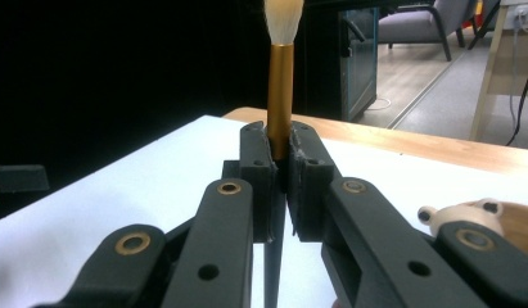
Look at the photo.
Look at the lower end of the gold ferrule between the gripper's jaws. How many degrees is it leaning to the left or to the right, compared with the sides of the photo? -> 2 degrees left.
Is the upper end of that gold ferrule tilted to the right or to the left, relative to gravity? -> Right.
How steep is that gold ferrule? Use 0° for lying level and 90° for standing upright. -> 71 degrees.
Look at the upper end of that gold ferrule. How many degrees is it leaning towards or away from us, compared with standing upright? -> 15 degrees away.
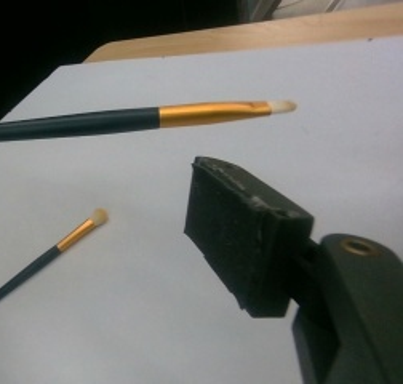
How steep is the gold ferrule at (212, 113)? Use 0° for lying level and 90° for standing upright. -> 21 degrees.
